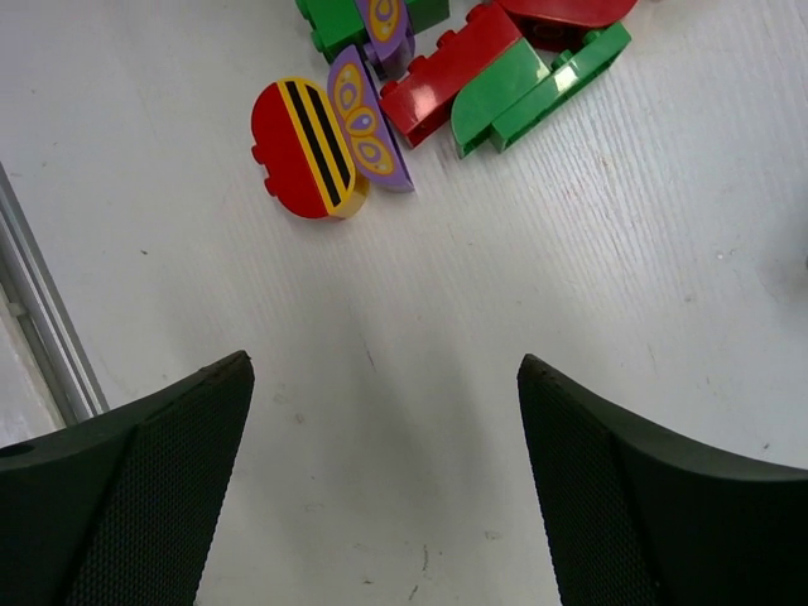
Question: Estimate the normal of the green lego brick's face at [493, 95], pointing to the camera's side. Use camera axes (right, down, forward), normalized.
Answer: x=-0.13, y=0.11, z=-0.99

